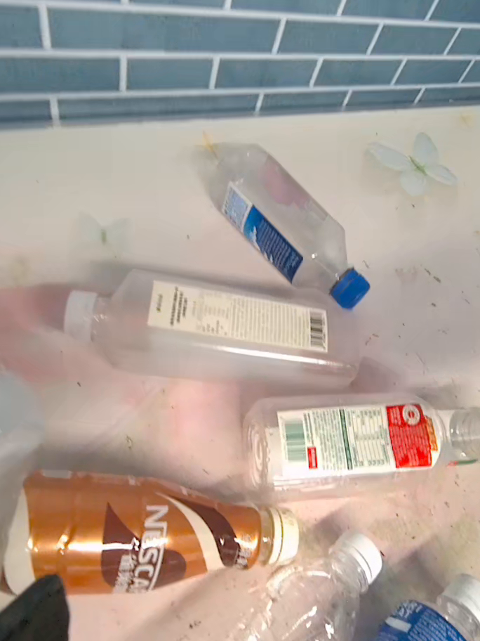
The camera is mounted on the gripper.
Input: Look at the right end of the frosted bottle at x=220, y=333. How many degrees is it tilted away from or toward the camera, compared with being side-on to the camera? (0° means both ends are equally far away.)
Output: 4° away
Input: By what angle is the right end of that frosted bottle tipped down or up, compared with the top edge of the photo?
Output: 7° down
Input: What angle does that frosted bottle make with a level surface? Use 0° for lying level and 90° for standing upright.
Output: 3°
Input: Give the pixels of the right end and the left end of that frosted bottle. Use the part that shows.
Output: x=360, y=351 and x=64, y=313
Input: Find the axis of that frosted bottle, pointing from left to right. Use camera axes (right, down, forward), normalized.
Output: (0.99, 0.13, 0.10)
